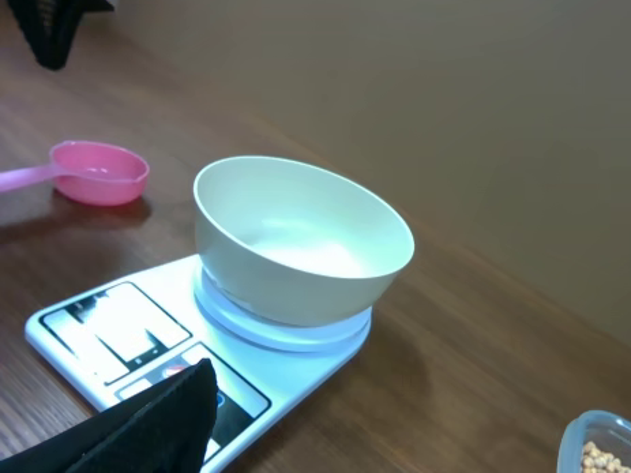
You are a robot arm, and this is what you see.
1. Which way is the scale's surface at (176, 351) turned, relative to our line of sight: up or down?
up
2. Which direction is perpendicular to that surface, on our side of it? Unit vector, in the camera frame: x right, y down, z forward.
(0.23, -0.79, -0.57)
